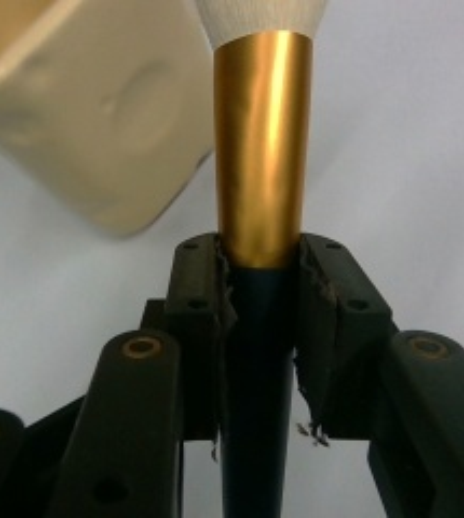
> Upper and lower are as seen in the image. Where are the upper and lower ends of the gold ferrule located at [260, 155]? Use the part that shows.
[262, 32] and [259, 266]
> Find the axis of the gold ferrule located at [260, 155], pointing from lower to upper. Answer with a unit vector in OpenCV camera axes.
[0.00, -0.97, -0.24]
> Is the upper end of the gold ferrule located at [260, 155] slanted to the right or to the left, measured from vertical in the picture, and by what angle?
To the right by 1°
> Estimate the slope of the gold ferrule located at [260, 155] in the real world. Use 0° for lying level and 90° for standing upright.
32°
